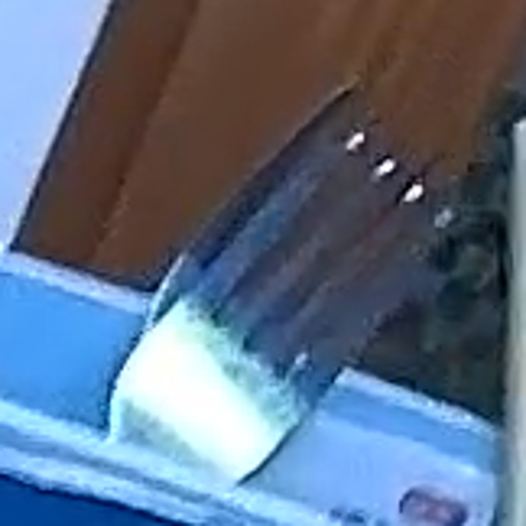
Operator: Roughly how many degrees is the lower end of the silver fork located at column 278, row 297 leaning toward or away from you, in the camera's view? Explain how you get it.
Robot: Ends: lower column 149, row 459; upper column 408, row 137
Axis, upper to lower (right, down, forward): x=-0.62, y=0.78, z=0.08
Result: away by 5 degrees
